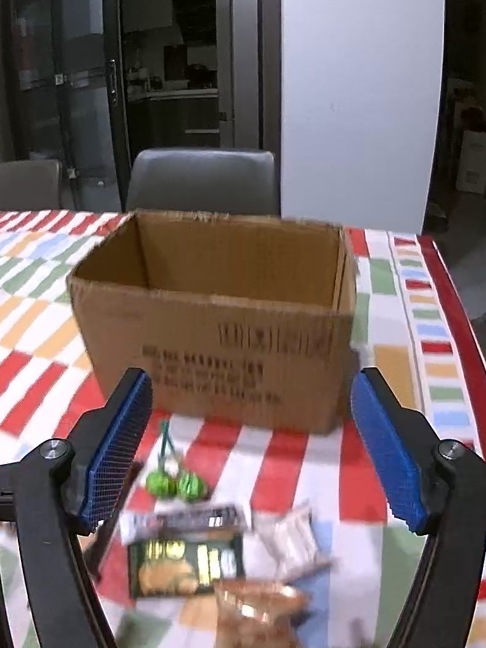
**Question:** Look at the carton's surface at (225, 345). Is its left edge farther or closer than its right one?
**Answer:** Farther

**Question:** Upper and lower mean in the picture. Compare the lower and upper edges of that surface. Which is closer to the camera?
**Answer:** Upper

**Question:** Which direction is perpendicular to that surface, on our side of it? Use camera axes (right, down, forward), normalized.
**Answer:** (-0.22, 0.63, -0.74)

